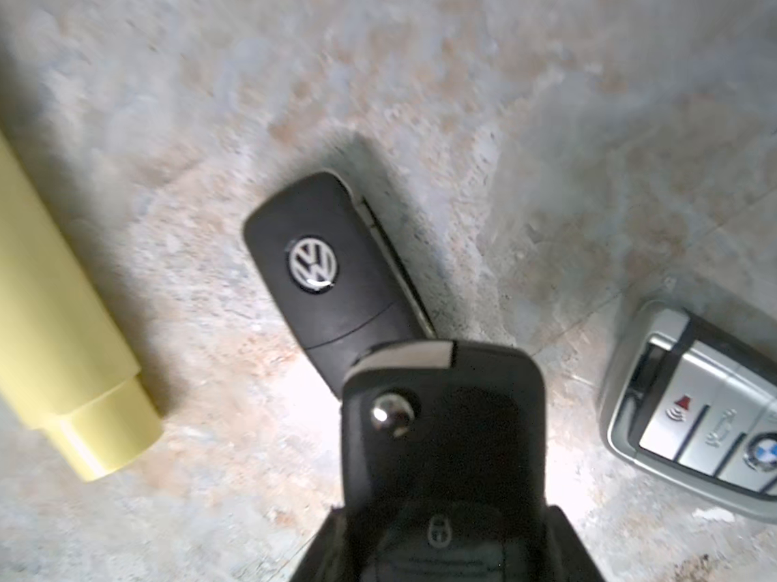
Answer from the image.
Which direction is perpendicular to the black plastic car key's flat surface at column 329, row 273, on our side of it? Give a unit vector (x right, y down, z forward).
(-0.27, 0.14, -0.95)
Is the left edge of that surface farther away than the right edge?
Yep
